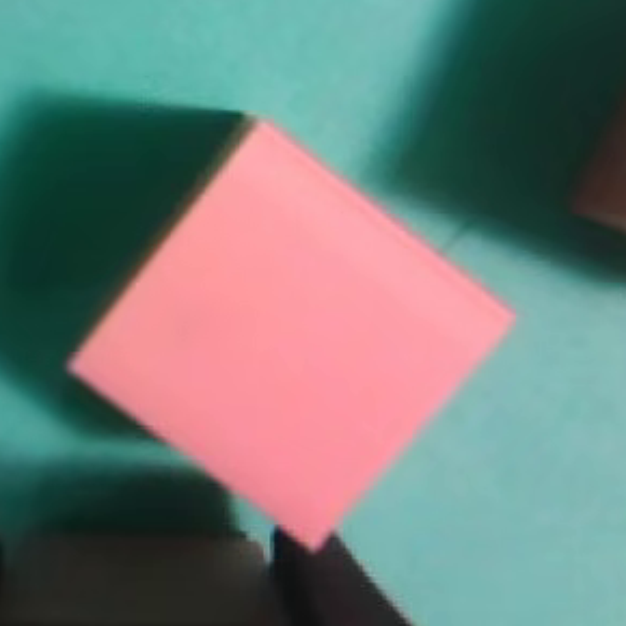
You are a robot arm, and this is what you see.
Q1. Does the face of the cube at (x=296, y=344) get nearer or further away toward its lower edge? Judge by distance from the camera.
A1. Further away.

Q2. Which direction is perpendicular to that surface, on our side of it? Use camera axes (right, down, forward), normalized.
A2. (0.09, 0.19, -0.98)

